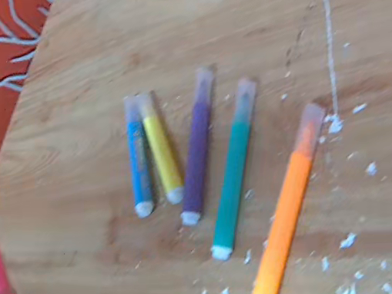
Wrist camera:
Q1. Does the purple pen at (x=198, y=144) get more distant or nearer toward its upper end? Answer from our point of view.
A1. More distant

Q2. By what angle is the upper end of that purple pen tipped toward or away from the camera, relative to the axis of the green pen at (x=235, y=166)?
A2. 7 degrees away from the camera

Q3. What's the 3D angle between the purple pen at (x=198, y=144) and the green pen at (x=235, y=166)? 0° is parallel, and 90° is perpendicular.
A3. 9 degrees

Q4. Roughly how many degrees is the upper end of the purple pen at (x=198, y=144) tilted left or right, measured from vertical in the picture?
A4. 5 degrees right

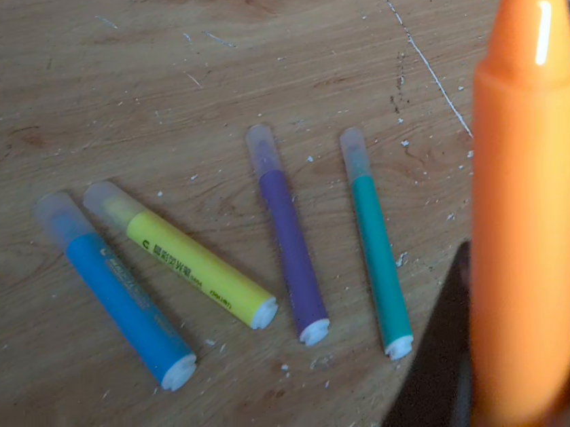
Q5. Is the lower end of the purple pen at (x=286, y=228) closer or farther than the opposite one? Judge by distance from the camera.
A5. Closer

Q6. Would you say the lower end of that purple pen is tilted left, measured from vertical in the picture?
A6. No

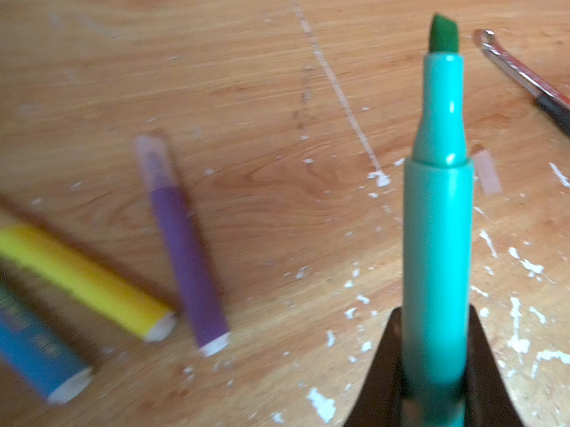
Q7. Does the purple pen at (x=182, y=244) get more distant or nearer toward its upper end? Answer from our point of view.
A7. More distant

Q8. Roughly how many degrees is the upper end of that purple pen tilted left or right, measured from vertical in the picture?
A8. 19 degrees left

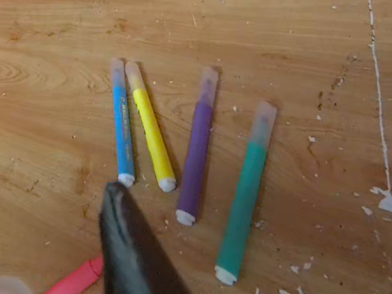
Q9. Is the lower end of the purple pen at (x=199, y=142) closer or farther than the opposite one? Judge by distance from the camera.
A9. Closer

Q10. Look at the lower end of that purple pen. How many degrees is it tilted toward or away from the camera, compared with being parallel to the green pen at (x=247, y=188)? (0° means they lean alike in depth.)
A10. 3 degrees toward the camera

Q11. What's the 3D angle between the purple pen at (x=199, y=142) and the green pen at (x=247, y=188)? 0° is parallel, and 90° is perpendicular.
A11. 8 degrees

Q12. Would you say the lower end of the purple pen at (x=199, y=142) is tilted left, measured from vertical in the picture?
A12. Yes

